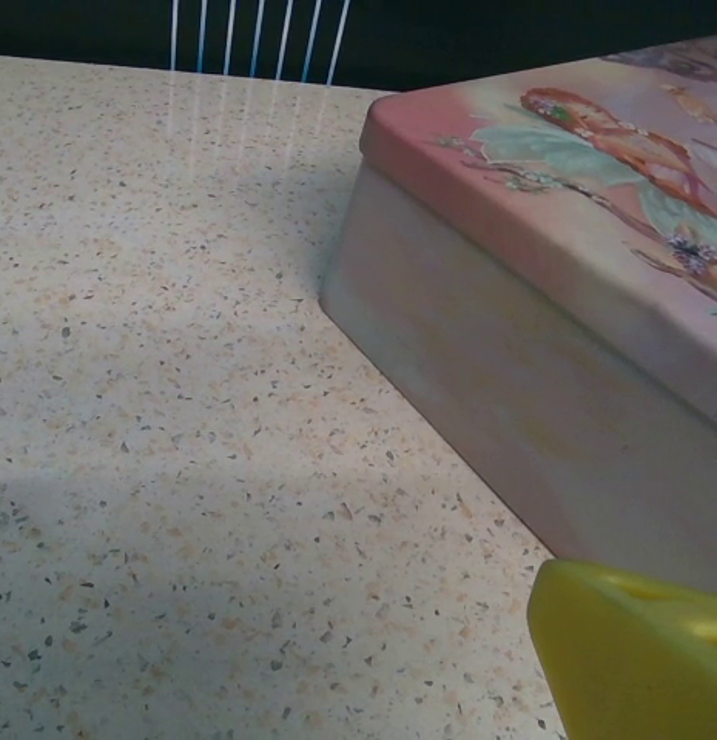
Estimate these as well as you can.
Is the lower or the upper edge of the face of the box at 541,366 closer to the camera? upper
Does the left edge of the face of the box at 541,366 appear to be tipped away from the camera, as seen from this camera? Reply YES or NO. YES
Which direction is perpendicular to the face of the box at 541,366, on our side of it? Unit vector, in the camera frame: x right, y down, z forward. [-0.75, 0.35, -0.56]
